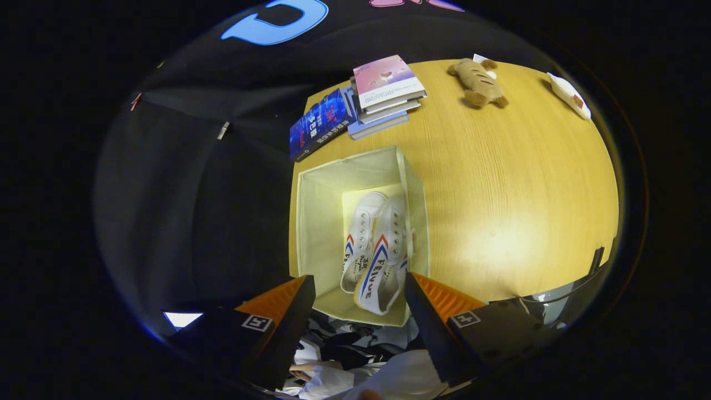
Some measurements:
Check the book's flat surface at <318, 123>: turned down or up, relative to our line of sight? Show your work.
Normal (right, down, forward): [-0.63, -0.08, -0.78]
Result: up
